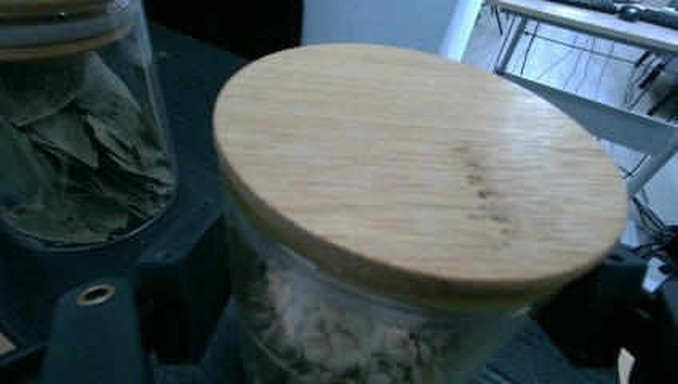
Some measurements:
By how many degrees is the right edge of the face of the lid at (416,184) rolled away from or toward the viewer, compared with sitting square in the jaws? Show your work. Normal (right, down, forward): x=0.12, y=-0.66, z=-0.74
Line between the fingertips: x=1.00, y=0.01, z=0.01
Result: 6 degrees away.
